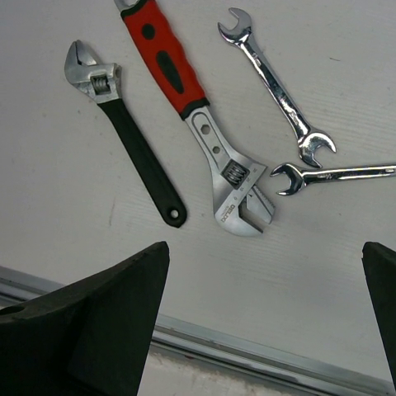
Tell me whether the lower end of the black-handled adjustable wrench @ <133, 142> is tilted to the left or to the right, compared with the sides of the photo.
to the right
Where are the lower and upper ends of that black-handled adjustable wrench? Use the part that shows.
<182, 225> and <75, 41>
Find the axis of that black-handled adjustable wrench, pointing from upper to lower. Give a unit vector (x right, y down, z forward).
[0.49, 0.87, -0.05]
